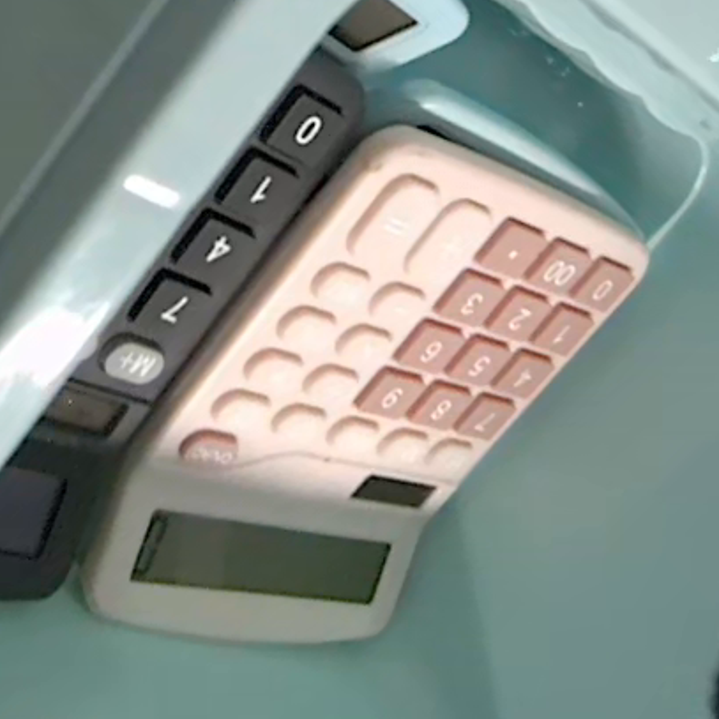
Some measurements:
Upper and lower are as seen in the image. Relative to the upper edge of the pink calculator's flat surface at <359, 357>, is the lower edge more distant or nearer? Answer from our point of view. more distant
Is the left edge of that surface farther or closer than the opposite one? closer
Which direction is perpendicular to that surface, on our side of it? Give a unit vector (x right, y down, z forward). (0.46, 0.71, -0.54)
